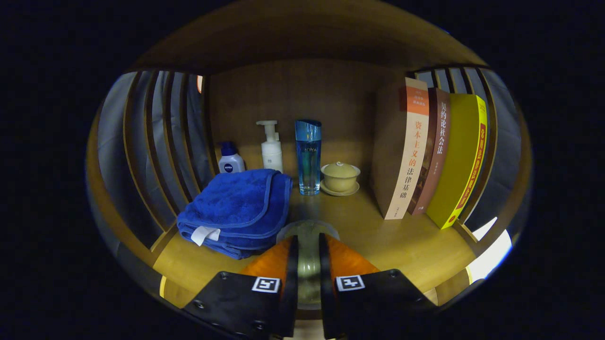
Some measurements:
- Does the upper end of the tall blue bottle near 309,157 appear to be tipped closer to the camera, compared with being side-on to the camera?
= yes
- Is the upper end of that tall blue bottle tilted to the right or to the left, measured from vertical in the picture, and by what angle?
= left by 1 deg
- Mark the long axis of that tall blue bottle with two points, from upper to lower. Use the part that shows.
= 308,119 and 309,195
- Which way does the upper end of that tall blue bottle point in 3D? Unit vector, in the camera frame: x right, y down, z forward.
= [-0.03, -0.92, -0.40]
